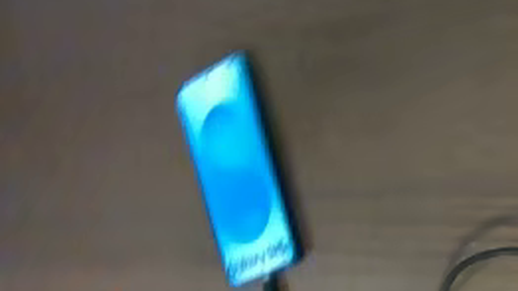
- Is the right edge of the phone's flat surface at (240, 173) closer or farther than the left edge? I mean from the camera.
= closer
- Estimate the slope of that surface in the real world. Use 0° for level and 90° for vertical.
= 1°
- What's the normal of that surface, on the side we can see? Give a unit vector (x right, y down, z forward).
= (-0.77, -0.06, -0.64)
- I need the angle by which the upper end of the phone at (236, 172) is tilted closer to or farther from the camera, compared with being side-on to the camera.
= farther by 17°
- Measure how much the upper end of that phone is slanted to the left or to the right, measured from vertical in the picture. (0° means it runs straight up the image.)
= left by 15°
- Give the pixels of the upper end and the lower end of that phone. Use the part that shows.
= (205, 54) and (265, 281)
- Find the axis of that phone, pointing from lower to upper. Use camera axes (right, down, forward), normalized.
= (-0.18, -0.93, 0.31)
